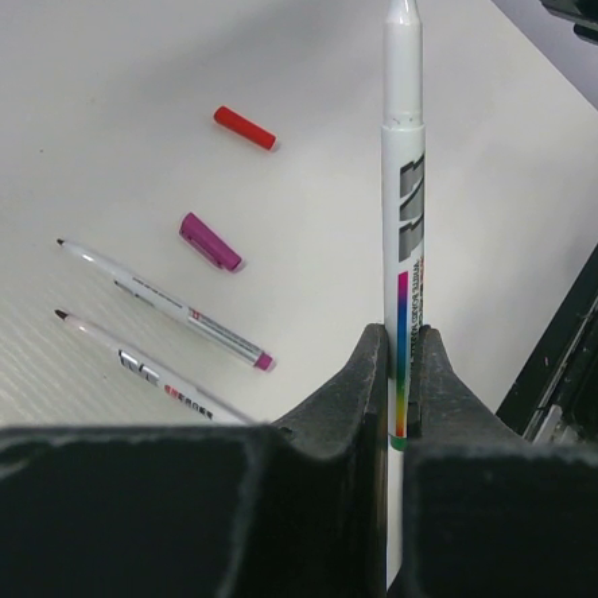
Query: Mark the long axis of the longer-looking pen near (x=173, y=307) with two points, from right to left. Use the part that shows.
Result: (x=273, y=367) and (x=59, y=238)
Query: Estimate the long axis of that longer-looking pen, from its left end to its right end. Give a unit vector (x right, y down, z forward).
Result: (0.84, 0.54, -0.01)
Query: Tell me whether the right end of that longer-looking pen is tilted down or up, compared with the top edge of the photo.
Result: Down.
